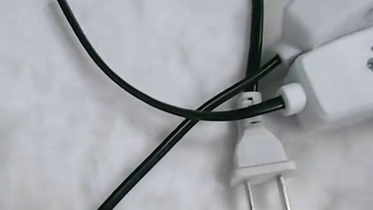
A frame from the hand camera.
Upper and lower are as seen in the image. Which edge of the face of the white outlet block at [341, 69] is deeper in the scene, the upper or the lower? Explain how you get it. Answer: Normal (right, down, forward): x=-0.11, y=-0.20, z=-0.97
Result: upper
